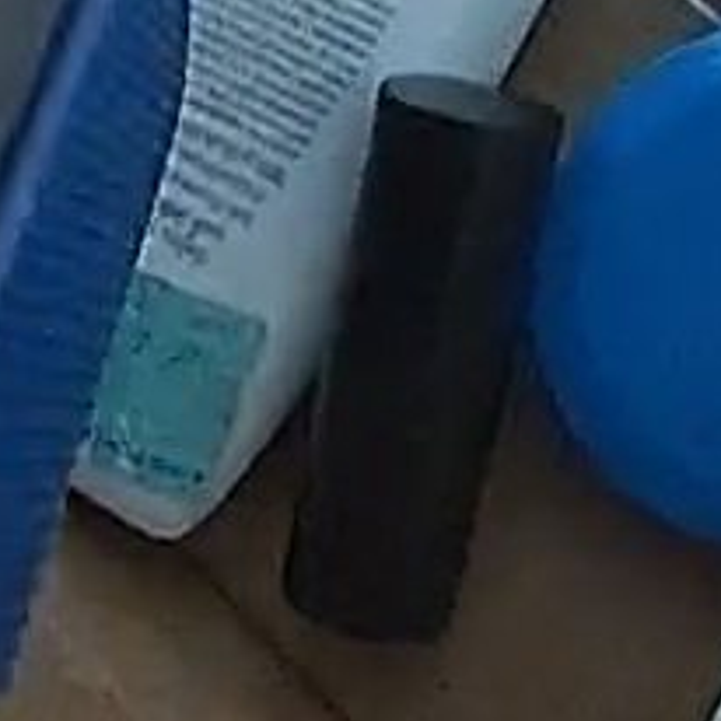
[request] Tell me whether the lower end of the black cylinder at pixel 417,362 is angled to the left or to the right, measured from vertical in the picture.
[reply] Left
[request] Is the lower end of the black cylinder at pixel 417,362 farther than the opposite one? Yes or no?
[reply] Yes
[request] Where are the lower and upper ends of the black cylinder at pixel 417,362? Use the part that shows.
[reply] 356,639 and 478,83
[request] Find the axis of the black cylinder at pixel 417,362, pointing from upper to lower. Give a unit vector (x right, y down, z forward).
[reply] x=-0.19, y=0.90, z=0.39
